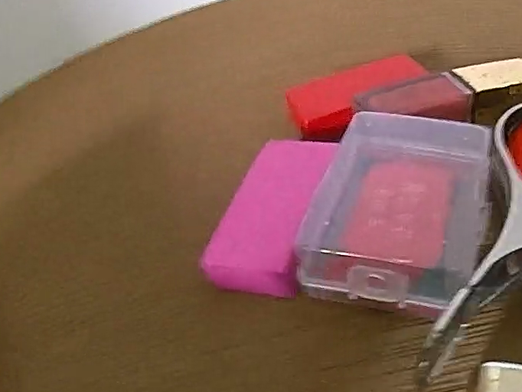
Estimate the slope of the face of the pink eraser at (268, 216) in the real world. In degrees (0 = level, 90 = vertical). 2 deg.
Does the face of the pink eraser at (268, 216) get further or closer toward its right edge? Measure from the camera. Closer.
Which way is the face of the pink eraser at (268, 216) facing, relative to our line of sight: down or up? Up.
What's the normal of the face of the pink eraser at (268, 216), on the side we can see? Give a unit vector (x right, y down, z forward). [-0.27, -0.67, -0.69]
